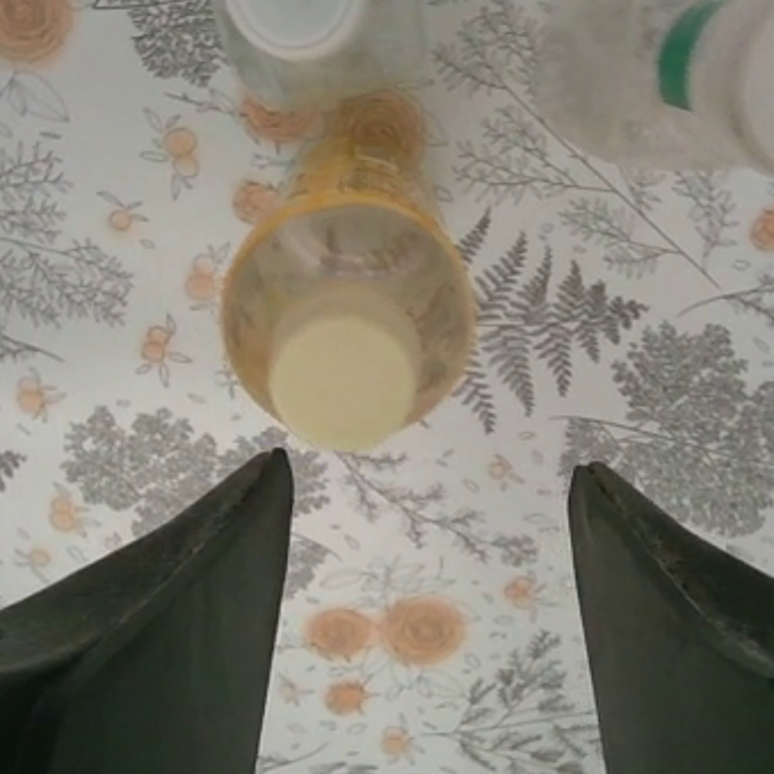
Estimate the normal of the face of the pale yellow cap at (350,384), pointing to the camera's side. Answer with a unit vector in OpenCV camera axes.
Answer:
(-0.11, 0.50, -0.86)
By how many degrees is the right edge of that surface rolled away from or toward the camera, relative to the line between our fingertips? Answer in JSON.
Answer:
{"direction": "toward", "degrees": 3}
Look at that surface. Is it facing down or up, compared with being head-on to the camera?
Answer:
Down
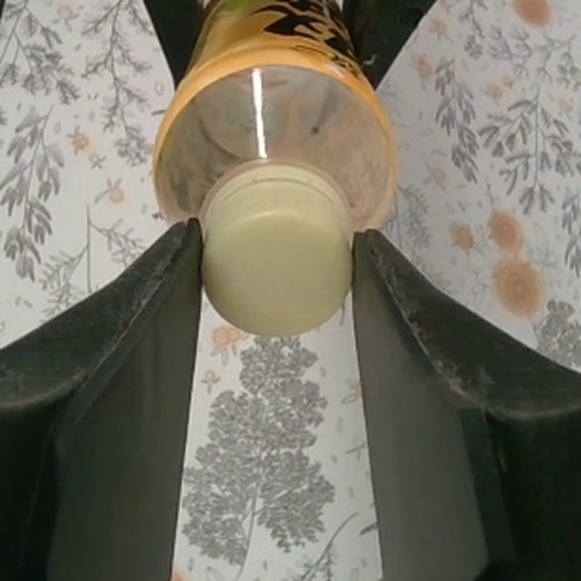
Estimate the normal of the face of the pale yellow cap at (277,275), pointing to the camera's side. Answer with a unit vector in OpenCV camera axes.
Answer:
(0.04, 0.51, -0.86)
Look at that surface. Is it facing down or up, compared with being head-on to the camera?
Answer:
Down
